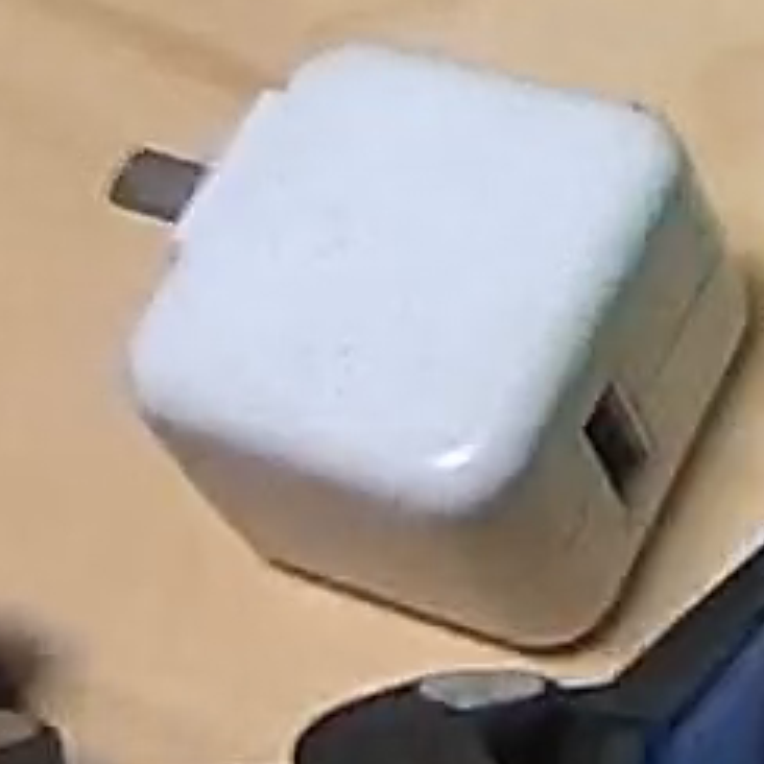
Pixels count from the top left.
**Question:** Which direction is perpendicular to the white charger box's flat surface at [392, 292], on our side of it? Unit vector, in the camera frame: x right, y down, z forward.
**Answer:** x=-0.39, y=-0.54, z=-0.75

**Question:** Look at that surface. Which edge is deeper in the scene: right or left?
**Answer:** left

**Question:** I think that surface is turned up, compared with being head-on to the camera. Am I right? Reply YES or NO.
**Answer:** YES

